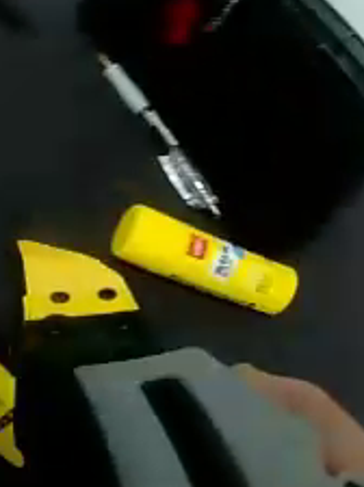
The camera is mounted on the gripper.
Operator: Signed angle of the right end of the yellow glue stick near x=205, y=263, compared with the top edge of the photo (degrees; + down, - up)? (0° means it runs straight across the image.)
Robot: 22
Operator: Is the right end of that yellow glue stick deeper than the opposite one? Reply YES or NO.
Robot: YES
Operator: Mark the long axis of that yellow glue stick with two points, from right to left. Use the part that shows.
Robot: x=293, y=296 and x=118, y=226
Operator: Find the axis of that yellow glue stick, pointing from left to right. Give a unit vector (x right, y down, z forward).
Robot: [0.83, 0.38, 0.40]
